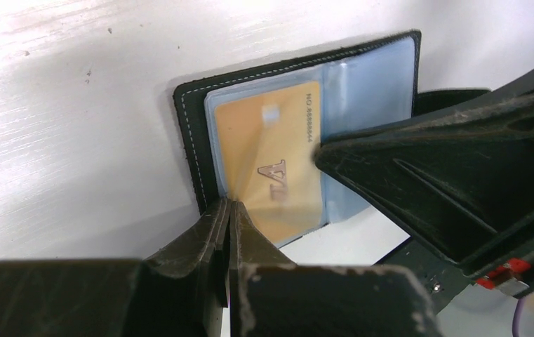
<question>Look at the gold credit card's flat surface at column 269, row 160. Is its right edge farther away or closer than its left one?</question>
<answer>farther away</answer>
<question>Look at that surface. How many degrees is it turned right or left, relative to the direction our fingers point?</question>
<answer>right by 32°</answer>
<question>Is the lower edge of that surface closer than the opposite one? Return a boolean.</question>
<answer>false</answer>
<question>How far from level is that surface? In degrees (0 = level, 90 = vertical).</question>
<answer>2°</answer>
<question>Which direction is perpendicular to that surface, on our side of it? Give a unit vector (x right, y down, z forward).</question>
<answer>[0.52, 0.29, -0.80]</answer>
